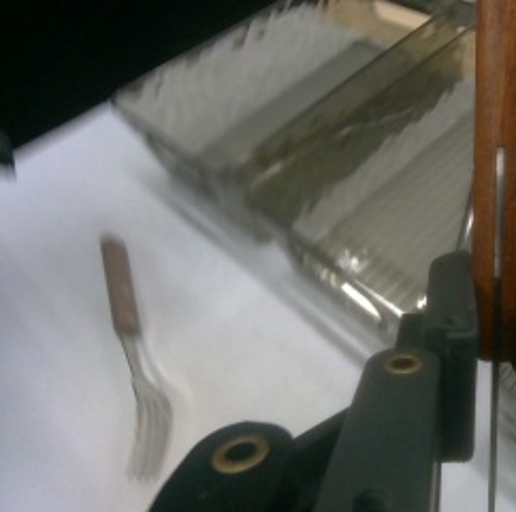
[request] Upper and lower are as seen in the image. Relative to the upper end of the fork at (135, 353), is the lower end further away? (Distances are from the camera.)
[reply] No
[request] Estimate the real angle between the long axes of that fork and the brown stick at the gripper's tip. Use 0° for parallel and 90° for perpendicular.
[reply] 53°
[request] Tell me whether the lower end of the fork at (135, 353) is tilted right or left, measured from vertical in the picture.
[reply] Right
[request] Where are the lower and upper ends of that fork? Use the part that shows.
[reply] (163, 472) and (107, 235)
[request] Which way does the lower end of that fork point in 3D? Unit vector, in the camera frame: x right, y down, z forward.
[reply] x=0.30, y=0.65, z=-0.70
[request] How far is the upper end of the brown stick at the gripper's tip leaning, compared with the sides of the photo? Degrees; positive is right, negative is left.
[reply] 1
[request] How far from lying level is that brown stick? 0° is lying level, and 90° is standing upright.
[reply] 40°
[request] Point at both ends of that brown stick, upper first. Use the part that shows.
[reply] (504, 0) and (497, 359)
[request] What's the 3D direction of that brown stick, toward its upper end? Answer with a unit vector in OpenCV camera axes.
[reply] x=-0.02, y=-1.00, z=-0.08
